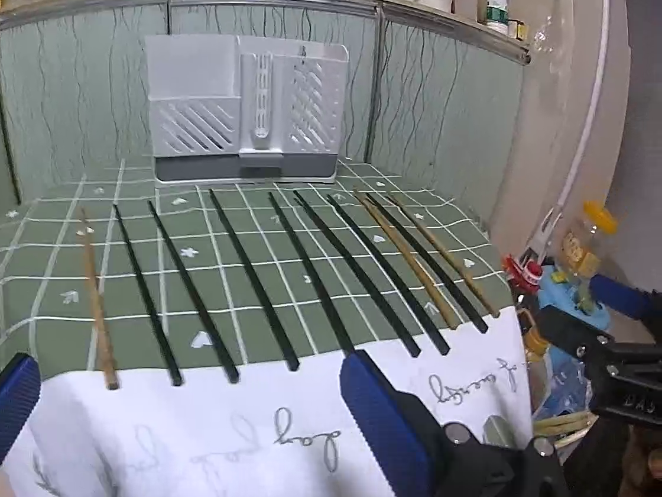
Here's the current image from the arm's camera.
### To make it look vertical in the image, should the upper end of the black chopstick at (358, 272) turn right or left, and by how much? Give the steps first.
Ends: upper (293, 192); lower (417, 355)
Result: Turn it 37° right.

